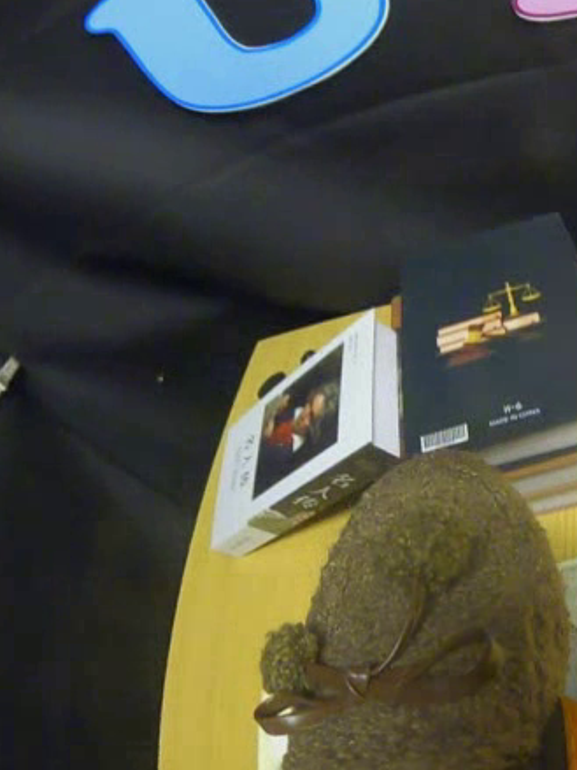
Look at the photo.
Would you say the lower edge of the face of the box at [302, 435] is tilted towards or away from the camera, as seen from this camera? Towards.
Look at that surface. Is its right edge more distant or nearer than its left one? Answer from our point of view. Nearer.
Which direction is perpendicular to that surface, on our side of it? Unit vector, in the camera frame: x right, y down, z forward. [-0.82, -0.43, -0.39]
